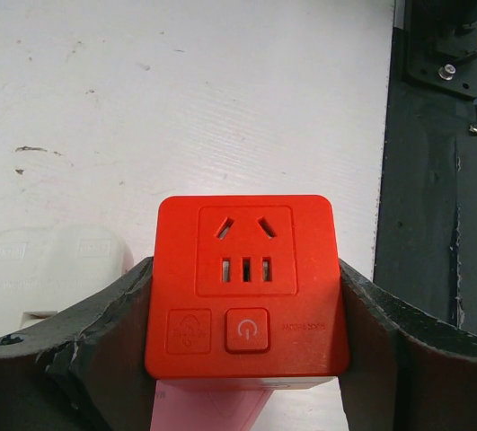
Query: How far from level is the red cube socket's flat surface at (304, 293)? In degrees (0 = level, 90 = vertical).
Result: 10 degrees
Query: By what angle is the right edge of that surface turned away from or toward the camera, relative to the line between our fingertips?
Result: away by 1 degree
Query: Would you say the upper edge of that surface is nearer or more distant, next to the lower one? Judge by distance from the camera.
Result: more distant
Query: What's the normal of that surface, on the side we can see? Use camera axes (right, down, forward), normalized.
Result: (-0.02, -0.45, -0.89)
